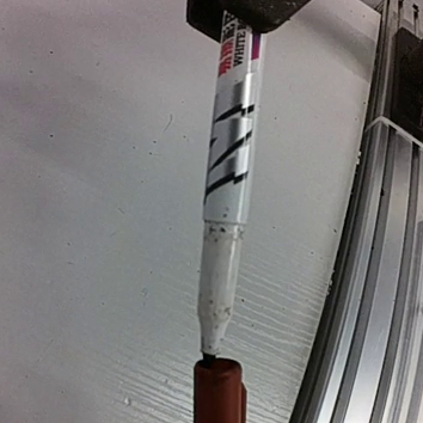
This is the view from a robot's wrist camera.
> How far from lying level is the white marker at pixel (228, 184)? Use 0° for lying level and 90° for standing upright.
30°
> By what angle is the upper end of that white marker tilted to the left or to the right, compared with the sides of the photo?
To the right by 6°
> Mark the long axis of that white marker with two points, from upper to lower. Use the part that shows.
(246, 14) and (209, 354)
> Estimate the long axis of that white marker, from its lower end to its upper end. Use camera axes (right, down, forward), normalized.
x=0.11, y=-0.99, z=-0.02
